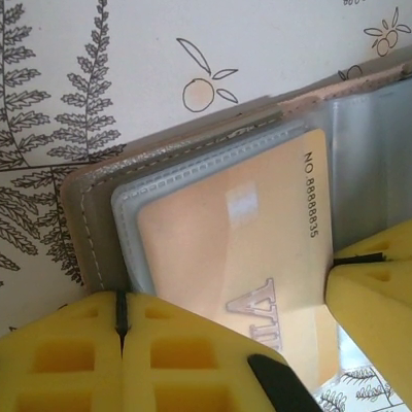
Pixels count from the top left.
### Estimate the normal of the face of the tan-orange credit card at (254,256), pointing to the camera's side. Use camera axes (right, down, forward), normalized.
(0.57, 0.31, -0.76)

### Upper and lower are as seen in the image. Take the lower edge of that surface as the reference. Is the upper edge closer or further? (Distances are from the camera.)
Closer

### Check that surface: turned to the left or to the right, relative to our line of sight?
Right

